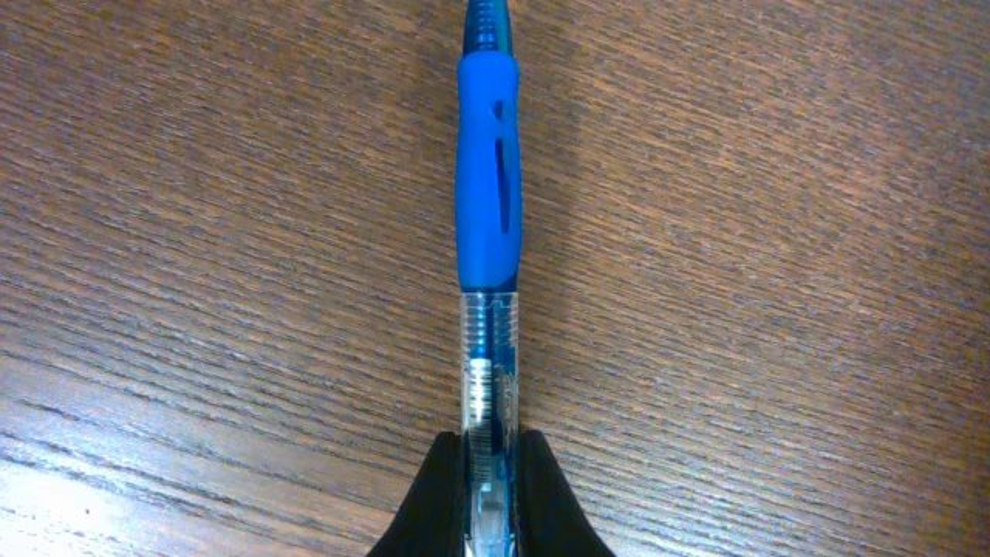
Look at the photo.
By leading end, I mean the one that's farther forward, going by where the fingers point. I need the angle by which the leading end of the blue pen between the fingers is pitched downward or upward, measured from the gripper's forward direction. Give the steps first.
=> Ends: upper x=486, y=0; lower x=489, y=556
Axis, lower to upper (right, down, forward): (0.00, -1.00, -0.01)
Fingers: (0.01, -0.44, 0.90)
Result: upward by 65°
